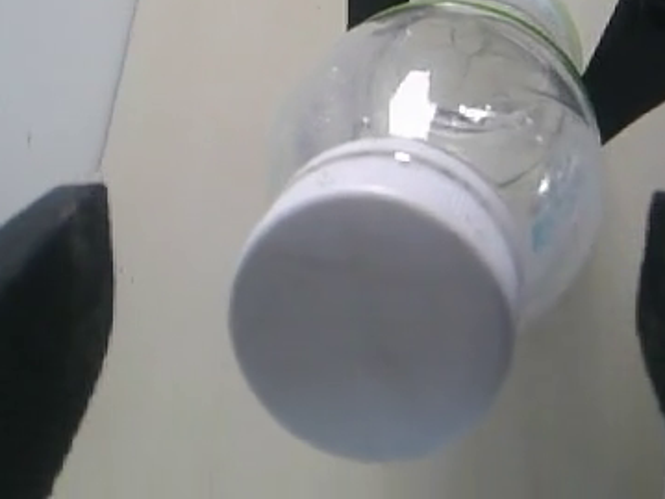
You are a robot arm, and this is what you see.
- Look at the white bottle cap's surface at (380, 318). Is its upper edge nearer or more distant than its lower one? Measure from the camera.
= nearer
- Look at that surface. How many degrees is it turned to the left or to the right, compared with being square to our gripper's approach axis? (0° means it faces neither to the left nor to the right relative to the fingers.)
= to the left by 13°
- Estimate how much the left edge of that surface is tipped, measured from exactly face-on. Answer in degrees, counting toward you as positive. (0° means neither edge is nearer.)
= -13
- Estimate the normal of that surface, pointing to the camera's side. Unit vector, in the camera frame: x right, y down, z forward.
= x=-0.26, y=0.38, z=-0.89
